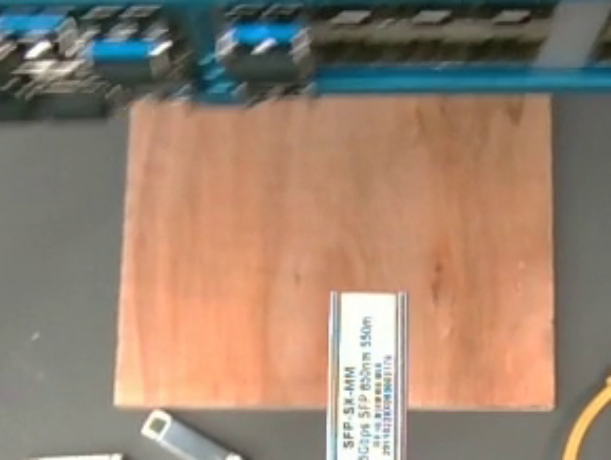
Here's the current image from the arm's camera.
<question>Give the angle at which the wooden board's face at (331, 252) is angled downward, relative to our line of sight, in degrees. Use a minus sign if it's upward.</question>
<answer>-19</answer>
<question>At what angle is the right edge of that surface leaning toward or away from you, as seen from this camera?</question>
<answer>toward by 6°</answer>
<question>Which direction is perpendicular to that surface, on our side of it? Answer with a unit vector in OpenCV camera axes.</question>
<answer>(-0.12, -0.35, -0.93)</answer>
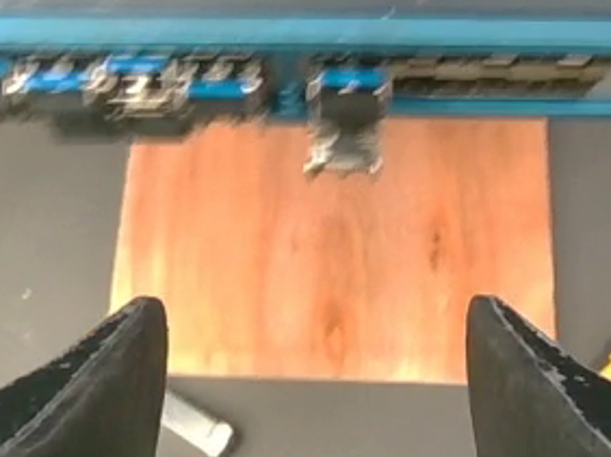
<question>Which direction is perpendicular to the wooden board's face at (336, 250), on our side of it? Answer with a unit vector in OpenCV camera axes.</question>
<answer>(-0.07, -0.29, -0.95)</answer>
